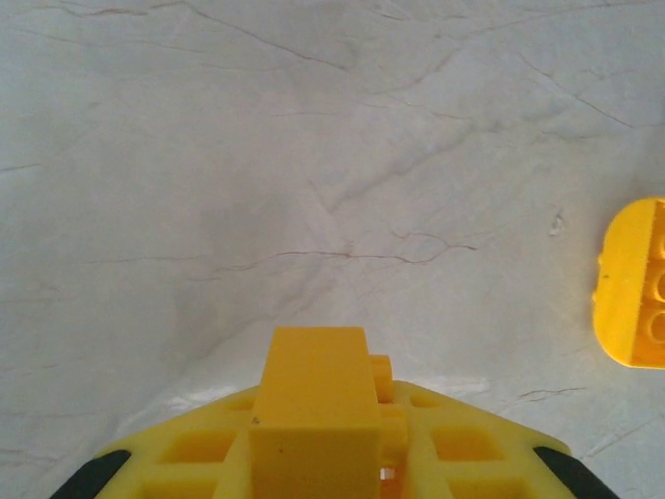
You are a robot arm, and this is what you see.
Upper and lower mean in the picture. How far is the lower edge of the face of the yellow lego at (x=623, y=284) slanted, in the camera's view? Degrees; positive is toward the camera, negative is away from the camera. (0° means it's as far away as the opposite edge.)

5

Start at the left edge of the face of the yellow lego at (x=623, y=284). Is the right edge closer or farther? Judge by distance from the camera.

Closer

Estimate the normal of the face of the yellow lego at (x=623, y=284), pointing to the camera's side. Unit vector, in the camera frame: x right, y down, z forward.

x=-0.98, y=-0.10, z=-0.17

